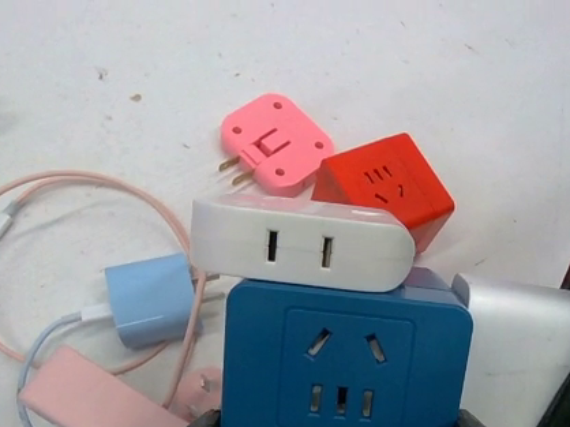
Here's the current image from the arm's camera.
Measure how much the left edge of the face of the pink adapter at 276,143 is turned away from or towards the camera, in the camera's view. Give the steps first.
Normal (right, down, forward): (0.11, -0.52, -0.84)
Result: Towards by 8°.
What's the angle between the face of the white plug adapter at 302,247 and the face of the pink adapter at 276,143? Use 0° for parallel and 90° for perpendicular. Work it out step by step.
Normal (right, down, forward): (-0.03, 0.18, -0.98)
Other normal: (0.11, -0.52, -0.84)
Result: 43°.
